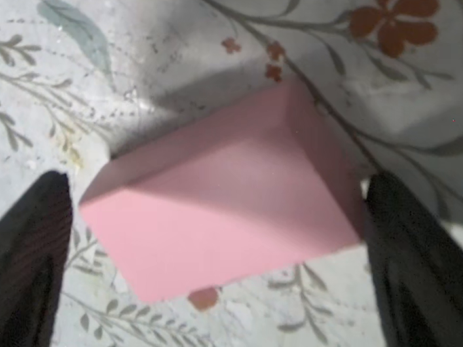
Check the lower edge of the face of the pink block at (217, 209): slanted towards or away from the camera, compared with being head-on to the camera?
away
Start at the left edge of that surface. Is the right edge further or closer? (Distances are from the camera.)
closer
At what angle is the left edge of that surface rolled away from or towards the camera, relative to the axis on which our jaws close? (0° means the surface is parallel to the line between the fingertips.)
16 degrees away
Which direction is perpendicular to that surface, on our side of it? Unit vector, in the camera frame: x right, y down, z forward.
(-0.24, 0.67, -0.70)
